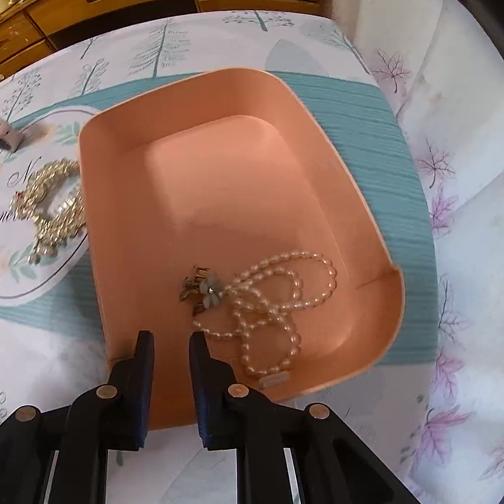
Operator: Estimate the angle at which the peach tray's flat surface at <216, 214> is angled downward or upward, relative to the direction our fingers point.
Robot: 24 degrees up
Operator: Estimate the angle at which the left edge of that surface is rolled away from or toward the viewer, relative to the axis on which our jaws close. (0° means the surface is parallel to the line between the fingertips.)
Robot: 14 degrees away
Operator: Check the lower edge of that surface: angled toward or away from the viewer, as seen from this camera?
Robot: Toward
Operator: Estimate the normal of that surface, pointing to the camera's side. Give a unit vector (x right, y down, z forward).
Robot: x=0.06, y=-0.25, z=-0.97
